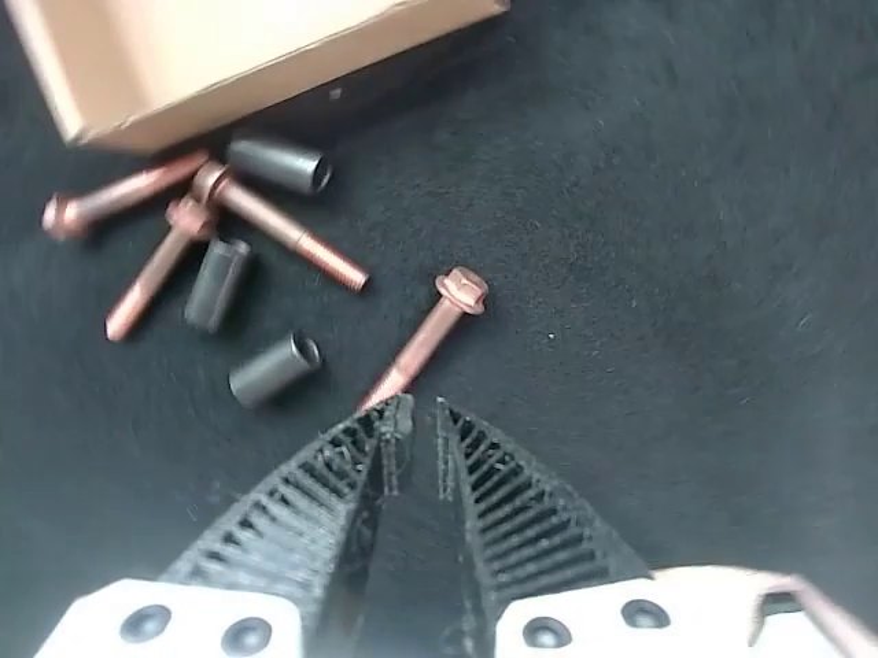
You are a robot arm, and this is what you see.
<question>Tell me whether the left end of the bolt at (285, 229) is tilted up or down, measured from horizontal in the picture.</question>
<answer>up</answer>
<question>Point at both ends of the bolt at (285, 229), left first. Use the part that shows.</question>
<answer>(198, 171) and (365, 283)</answer>
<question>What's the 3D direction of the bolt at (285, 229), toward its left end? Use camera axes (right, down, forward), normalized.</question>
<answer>x=-0.82, y=-0.56, z=-0.07</answer>
